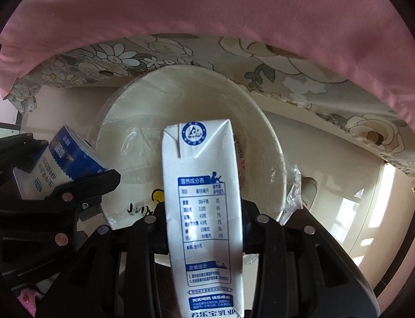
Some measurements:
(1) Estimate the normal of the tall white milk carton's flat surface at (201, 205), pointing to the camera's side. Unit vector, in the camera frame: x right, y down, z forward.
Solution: (0.01, -0.21, -0.98)
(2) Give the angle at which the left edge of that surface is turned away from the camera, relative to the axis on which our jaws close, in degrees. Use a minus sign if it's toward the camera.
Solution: 0
